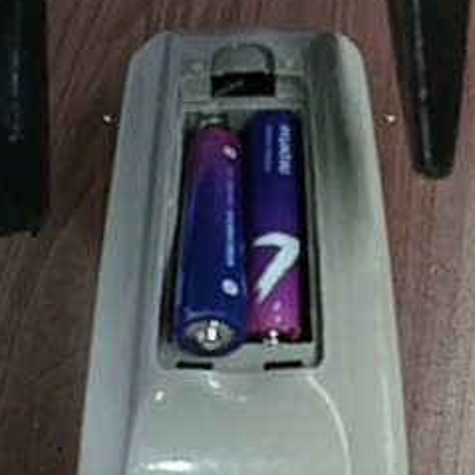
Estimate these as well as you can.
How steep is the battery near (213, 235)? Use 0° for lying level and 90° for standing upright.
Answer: 15°
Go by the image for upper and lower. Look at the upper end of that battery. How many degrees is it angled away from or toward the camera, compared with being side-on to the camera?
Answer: away from the camera by 36°
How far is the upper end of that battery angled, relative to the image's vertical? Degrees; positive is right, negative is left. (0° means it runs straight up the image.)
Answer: 2
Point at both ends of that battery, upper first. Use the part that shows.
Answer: (218, 116) and (208, 355)
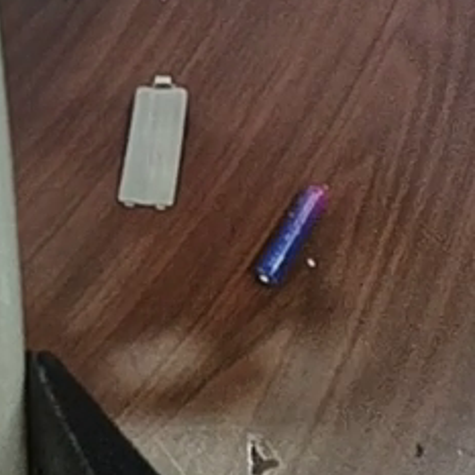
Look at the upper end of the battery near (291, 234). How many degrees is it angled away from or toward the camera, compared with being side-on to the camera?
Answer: away from the camera by 26°
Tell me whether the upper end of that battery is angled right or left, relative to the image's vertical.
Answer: right
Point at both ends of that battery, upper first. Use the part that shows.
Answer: (321, 184) and (260, 282)
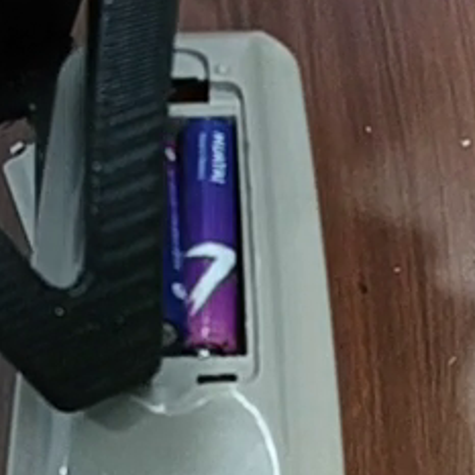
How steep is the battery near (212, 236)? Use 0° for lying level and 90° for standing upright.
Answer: 9°
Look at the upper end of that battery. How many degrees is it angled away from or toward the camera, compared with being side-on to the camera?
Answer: away from the camera by 29°
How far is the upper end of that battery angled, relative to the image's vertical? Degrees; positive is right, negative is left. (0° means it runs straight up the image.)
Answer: -2
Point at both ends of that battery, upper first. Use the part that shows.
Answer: (207, 118) and (215, 354)
